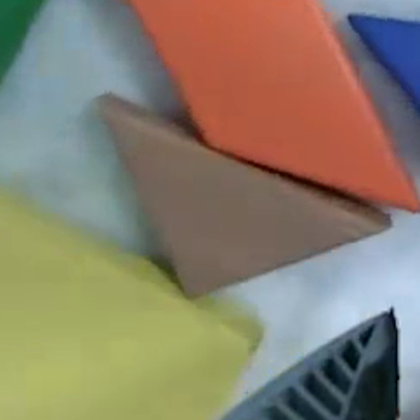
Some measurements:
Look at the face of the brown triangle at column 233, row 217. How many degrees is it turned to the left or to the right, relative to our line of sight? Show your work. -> Normal (right, down, forward): x=-0.37, y=0.29, z=-0.88
Result: left by 21 degrees
